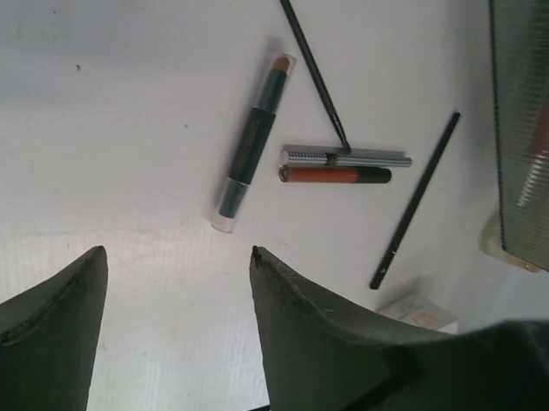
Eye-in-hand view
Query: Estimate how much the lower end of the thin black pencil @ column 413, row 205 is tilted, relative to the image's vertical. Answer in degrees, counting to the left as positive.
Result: 25
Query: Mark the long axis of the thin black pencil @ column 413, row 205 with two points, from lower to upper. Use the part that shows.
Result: column 373, row 289 and column 457, row 111
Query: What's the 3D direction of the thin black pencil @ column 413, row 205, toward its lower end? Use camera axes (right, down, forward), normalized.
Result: [-0.35, 0.93, 0.14]
